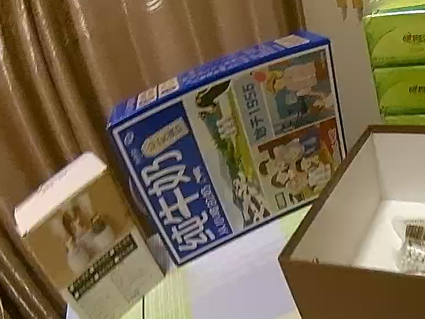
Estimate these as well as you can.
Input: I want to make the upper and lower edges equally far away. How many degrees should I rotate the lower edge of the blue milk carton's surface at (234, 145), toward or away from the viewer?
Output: Turn it 21 deg toward the viewer.
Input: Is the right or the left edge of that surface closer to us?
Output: Left.
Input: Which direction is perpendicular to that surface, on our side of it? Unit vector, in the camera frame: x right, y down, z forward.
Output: x=0.16, y=0.37, z=-0.91
